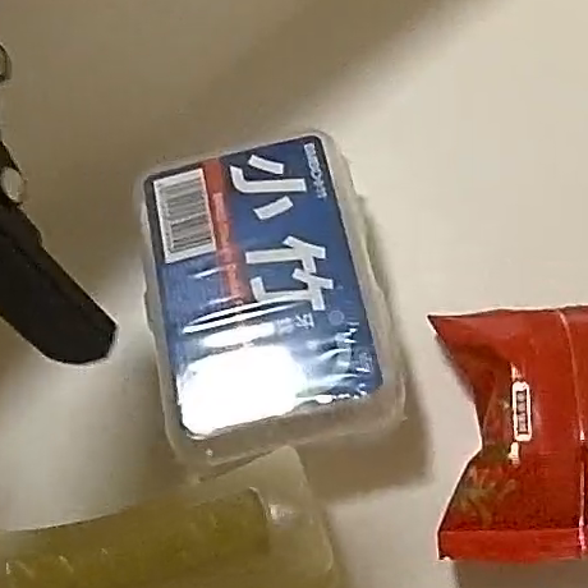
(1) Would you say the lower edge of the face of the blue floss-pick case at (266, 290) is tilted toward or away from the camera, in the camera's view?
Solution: Toward the camera.
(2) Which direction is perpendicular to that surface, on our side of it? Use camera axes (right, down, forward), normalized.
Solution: x=-0.13, y=-0.45, z=-0.88
